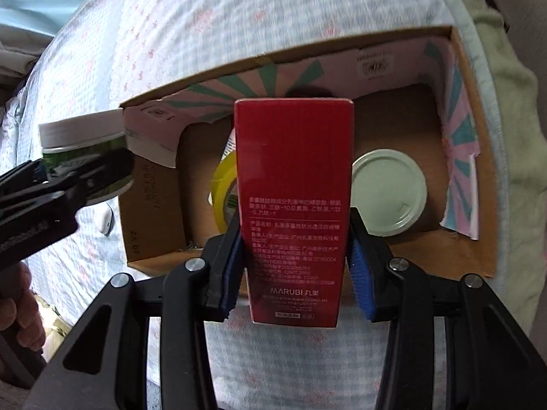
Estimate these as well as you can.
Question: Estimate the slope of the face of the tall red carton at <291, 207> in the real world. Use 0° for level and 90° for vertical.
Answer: 20°

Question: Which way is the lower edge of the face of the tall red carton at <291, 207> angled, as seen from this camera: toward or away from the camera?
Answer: away

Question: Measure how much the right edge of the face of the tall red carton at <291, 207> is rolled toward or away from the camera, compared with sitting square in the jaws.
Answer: 6° toward

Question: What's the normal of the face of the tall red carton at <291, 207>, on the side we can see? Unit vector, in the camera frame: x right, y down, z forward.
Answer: x=-0.17, y=0.36, z=-0.92

